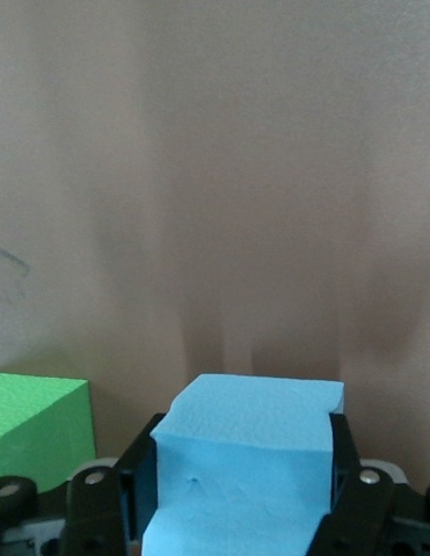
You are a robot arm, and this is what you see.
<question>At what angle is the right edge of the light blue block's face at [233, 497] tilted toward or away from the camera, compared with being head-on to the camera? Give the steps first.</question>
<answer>Normal (right, down, forward): [-0.30, 0.03, -0.95]
Result: toward the camera by 16°</answer>
